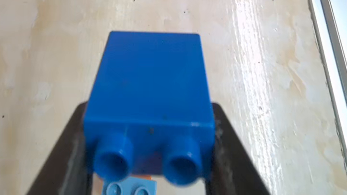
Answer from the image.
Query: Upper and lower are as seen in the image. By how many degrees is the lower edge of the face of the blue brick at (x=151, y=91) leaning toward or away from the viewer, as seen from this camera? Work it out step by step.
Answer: Normal (right, down, forward): x=0.05, y=-0.75, z=-0.65
Result: Toward the viewer by 50°
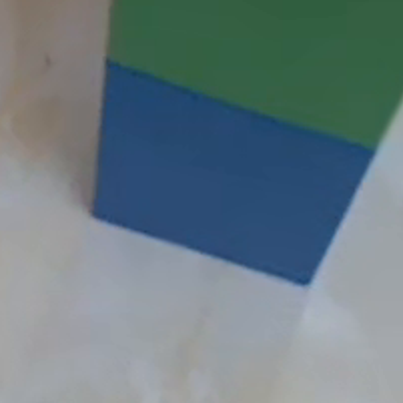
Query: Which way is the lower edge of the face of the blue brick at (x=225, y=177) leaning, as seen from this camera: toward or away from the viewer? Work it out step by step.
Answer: Normal (right, down, forward): x=-0.26, y=0.87, z=-0.42
Result: Away from the viewer
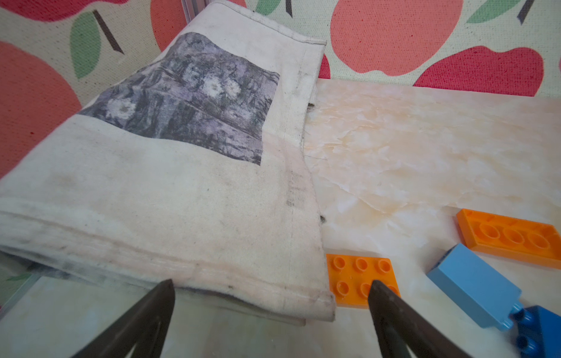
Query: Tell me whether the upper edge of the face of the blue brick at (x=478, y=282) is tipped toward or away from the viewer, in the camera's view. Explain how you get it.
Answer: Normal (right, down, forward): x=-0.01, y=-0.65, z=-0.76
Result: Away from the viewer
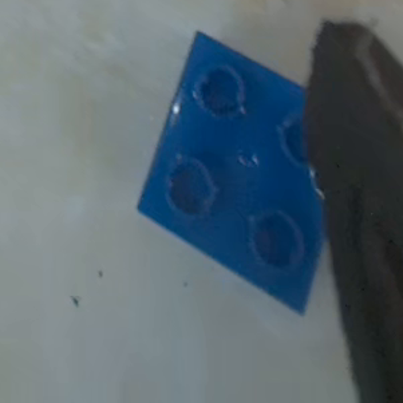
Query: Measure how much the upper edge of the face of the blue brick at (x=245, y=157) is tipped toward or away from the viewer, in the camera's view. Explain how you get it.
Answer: Normal (right, down, forward): x=-0.01, y=0.06, z=-1.00
Result: Toward the viewer by 1°
